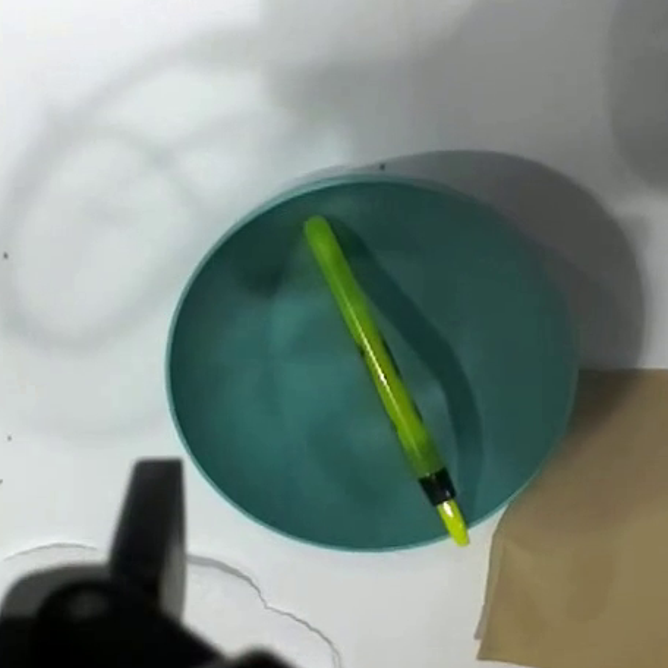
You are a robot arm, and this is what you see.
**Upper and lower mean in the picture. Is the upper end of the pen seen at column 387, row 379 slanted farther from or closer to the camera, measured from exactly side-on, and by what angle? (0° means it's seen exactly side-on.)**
closer by 7°

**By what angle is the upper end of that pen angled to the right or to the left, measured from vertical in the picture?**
left by 25°

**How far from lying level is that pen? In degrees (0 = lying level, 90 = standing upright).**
20°

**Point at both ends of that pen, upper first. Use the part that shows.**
column 311, row 217 and column 464, row 543

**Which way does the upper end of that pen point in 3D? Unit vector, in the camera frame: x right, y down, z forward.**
[-0.42, -0.90, -0.06]

